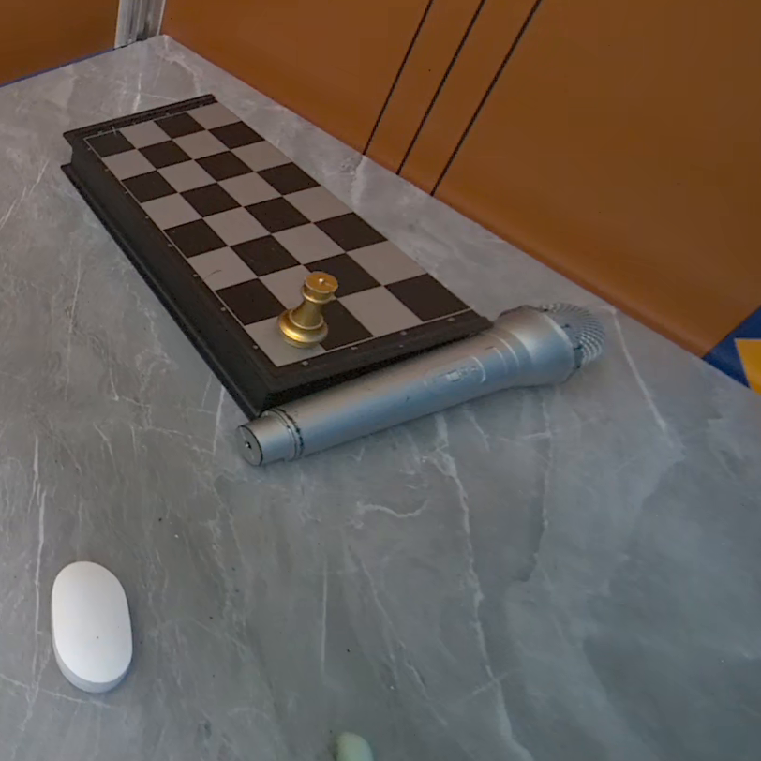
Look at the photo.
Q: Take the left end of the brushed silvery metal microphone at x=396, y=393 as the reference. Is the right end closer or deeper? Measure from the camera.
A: Deeper.
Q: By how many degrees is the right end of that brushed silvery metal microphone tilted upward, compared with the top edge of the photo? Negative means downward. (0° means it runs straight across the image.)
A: 20
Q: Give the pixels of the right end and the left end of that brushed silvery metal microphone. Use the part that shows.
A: x=599, y=321 and x=239, y=449
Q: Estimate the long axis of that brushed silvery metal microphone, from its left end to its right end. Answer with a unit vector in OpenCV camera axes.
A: [0.74, -0.33, 0.58]
